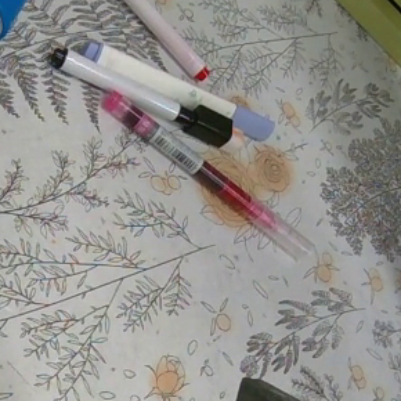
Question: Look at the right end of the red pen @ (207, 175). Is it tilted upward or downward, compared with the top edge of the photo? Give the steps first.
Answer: Ends: right (310, 255); left (105, 96)
Result: Downward

